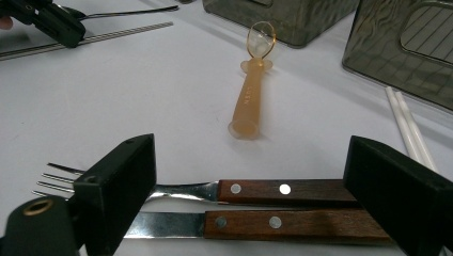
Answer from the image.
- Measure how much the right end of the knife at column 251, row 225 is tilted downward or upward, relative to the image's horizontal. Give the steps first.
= Ends: right column 387, row 225; left column 127, row 225
Result: 0°
